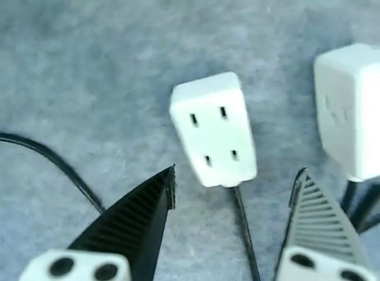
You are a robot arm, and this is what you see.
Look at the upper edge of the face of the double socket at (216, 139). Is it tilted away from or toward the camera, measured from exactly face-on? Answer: toward
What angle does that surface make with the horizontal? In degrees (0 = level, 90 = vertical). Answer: 3°
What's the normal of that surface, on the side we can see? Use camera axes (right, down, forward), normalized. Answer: x=-0.04, y=0.55, z=-0.83
